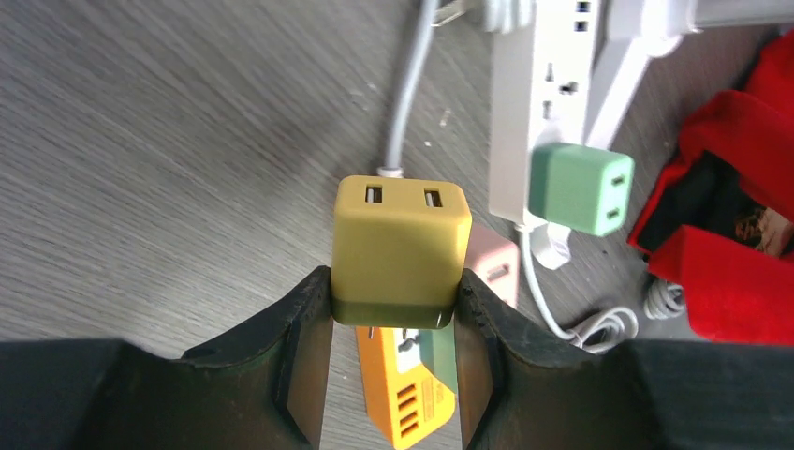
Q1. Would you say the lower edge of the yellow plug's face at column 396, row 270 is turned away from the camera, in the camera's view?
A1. yes

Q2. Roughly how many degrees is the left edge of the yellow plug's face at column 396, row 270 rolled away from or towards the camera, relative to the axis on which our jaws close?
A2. 0°

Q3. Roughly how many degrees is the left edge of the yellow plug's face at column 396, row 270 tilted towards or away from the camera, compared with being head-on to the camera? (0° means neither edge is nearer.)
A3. 0°

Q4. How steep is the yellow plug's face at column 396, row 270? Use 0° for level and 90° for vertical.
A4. 33°

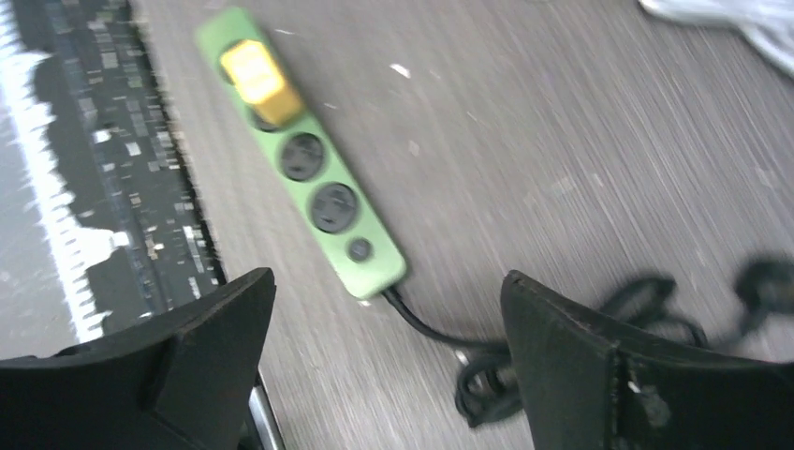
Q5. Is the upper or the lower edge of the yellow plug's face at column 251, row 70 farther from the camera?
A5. upper

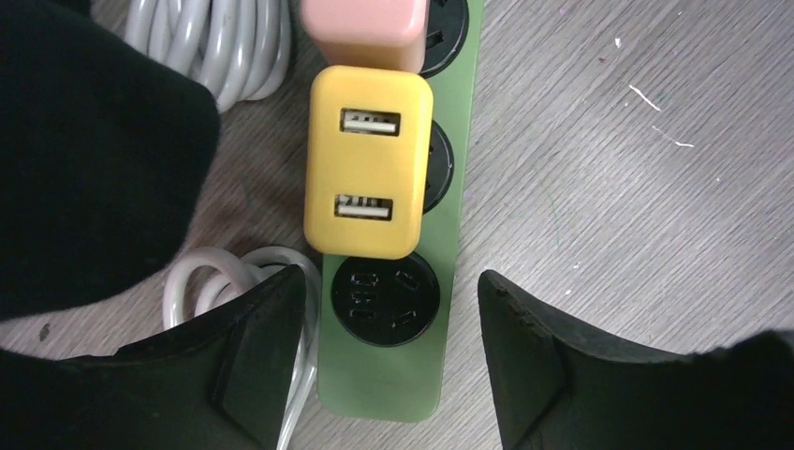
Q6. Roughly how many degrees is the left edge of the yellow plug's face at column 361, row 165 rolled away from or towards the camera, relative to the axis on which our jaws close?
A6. 3° towards

